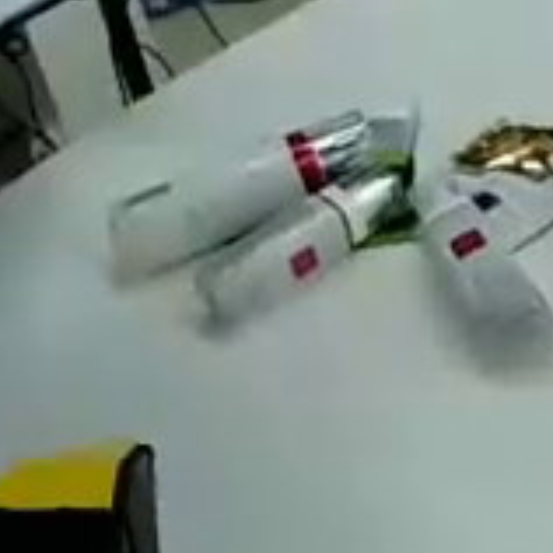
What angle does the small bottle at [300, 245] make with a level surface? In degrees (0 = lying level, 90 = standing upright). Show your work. Ends: left [195, 307]; right [405, 184]
Axis, right to left (right, down, forward): x=-0.82, y=0.49, z=-0.28
Up: x=-0.32, y=-0.77, z=-0.55
Result: 2°
